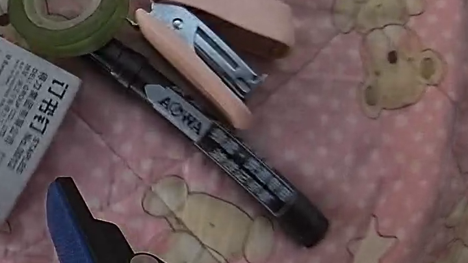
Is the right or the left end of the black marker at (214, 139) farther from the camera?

right

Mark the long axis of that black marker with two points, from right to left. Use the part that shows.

(319, 243) and (98, 43)

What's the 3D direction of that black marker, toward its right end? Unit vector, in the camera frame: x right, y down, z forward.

(0.76, 0.63, 0.19)

